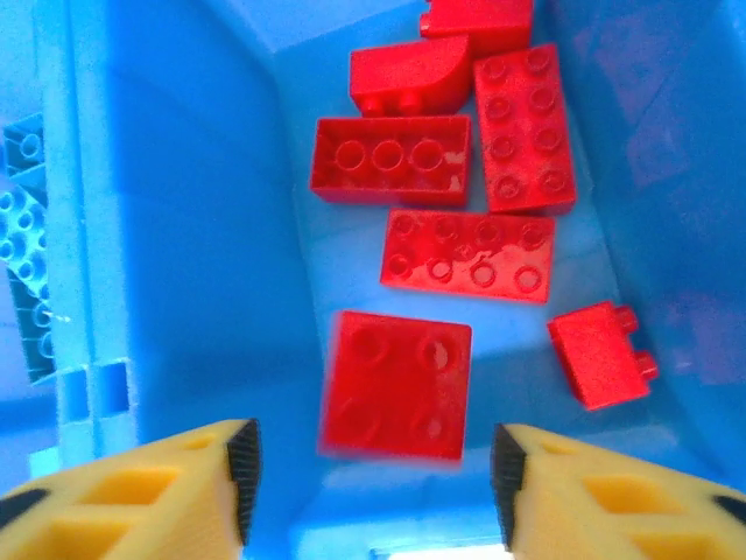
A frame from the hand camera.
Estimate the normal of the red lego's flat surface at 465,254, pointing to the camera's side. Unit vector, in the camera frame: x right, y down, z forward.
[-0.28, -0.07, -0.96]
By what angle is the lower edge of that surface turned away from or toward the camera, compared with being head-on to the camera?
7 deg toward the camera
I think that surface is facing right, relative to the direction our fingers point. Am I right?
no
